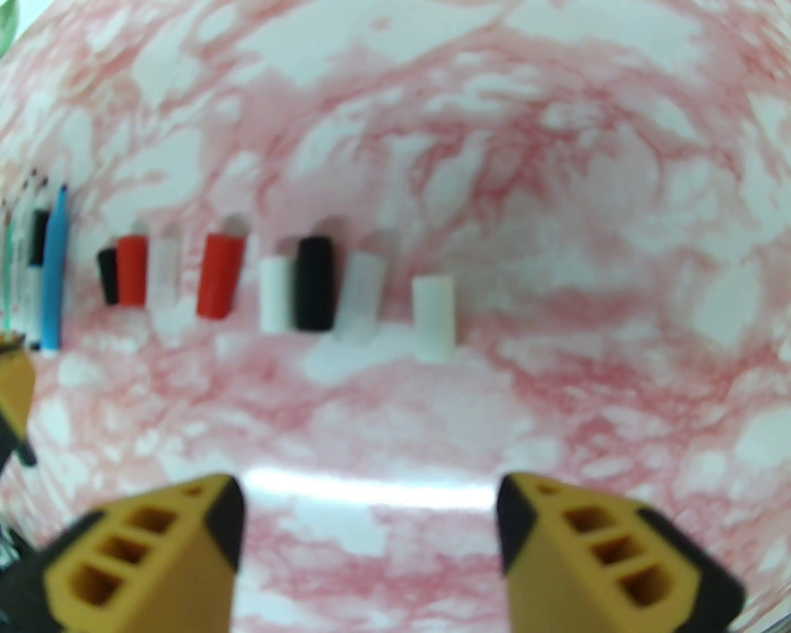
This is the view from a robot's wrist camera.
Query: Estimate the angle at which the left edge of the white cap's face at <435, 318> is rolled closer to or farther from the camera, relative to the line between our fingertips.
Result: Farther by 11°.
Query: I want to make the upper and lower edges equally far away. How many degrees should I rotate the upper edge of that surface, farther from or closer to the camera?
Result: Turn it farther from the camera by 5°.
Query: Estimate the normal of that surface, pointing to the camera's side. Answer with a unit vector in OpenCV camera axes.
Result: x=-0.14, y=0.09, z=-0.99
